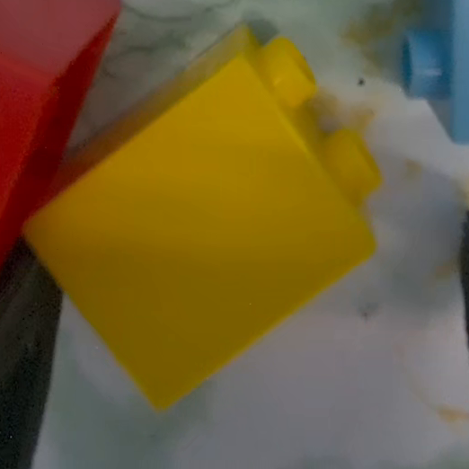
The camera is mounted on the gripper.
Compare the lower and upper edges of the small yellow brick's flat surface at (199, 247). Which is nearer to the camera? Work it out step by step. Normal (right, down, forward): x=-0.05, y=0.55, z=-0.84
Result: The upper edge.
